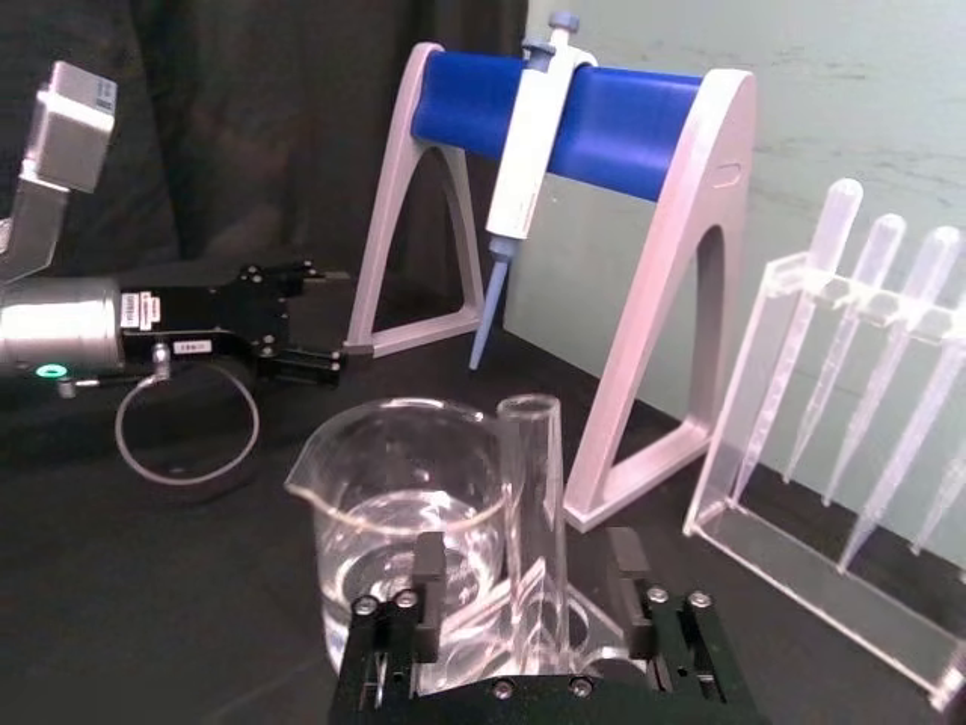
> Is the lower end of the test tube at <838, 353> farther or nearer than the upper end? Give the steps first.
Ends: lower <785, 480>; upper <895, 214>
Axis, upper to lower (right, down, forward): [-0.09, 0.88, 0.46]
Result: farther
